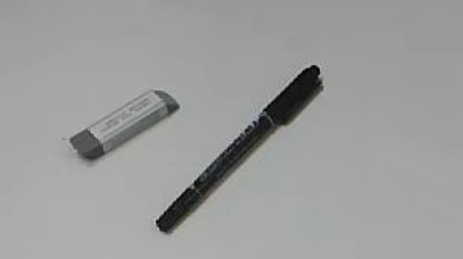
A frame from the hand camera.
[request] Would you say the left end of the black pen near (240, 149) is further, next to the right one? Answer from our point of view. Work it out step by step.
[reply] Ends: left (158, 228); right (321, 71)
Axis, right to left (right, down, forward): (-0.65, 0.62, -0.43)
Result: no
